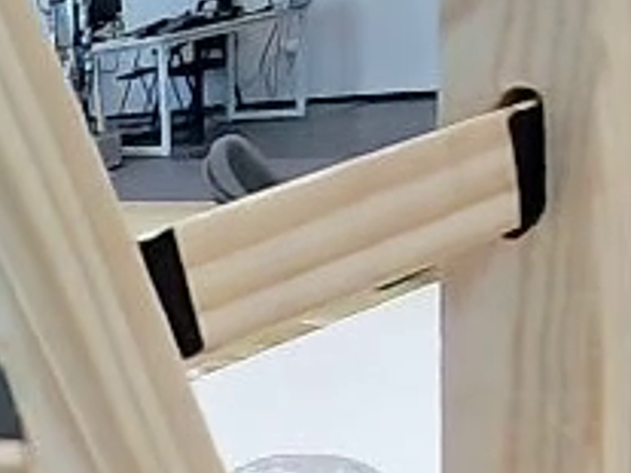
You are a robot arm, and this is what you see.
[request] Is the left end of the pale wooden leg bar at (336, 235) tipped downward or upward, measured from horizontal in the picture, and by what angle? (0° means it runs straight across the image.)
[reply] 21° down
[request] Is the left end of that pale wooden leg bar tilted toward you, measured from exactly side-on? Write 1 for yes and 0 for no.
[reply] 1
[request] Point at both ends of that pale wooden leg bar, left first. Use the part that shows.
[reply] (157, 303) and (550, 156)
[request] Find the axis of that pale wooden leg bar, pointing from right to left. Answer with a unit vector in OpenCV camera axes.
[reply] x=-0.68, y=0.20, z=-0.71
